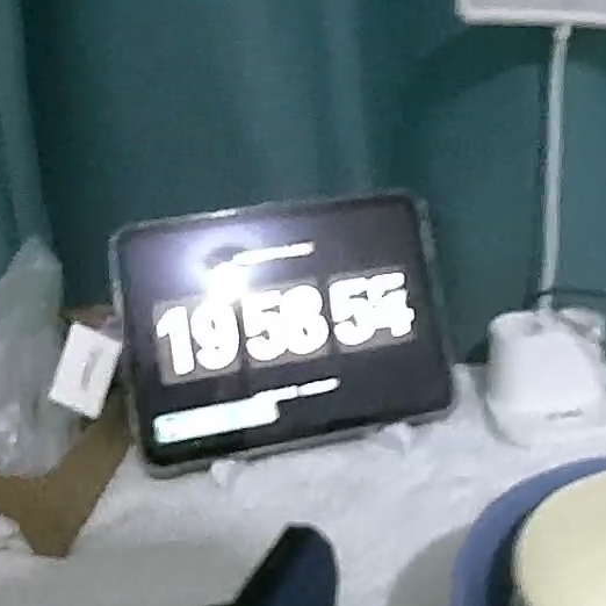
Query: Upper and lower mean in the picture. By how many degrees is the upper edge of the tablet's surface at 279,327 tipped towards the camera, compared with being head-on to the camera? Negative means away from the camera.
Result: -8
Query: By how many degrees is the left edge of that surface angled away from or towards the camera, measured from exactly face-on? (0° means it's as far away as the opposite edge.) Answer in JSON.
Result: {"direction": "towards", "degrees": 5}
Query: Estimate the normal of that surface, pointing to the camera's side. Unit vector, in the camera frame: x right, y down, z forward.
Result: (0.11, -0.18, -0.98)
